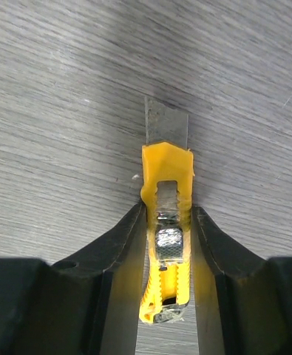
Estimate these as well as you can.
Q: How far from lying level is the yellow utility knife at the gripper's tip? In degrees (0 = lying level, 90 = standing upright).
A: 11°
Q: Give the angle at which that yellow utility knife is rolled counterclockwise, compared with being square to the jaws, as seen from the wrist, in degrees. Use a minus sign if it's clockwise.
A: 1
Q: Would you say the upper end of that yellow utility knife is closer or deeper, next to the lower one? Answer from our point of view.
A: Closer
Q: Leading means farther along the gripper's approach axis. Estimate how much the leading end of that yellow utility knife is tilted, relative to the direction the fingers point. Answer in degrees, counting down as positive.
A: -63
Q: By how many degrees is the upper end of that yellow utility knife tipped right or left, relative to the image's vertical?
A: 1° left
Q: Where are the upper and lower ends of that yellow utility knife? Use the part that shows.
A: (165,97) and (170,322)
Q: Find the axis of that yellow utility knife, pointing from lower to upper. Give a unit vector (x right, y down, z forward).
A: (-0.05, -0.92, -0.39)
